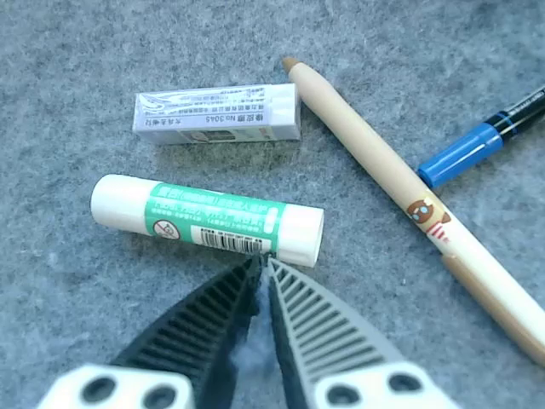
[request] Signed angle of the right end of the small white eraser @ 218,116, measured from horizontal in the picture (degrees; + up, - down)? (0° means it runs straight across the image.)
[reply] 3
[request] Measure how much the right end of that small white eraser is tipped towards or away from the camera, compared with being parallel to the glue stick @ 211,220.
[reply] 3° away from the camera
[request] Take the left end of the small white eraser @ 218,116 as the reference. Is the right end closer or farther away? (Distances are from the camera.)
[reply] closer
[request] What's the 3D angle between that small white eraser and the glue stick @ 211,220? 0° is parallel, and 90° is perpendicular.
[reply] 9°
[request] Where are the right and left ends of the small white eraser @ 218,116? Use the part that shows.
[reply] 300,112 and 131,119
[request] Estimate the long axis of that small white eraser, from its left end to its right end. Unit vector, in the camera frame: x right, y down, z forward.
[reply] [0.98, 0.00, -0.19]
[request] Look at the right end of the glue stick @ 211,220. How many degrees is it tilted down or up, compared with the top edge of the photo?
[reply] 10° down
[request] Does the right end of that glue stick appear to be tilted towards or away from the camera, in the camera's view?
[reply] towards the camera
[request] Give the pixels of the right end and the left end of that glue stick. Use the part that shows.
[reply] 320,240 and 91,198
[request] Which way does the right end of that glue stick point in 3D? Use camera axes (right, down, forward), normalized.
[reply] [0.96, 0.16, -0.22]
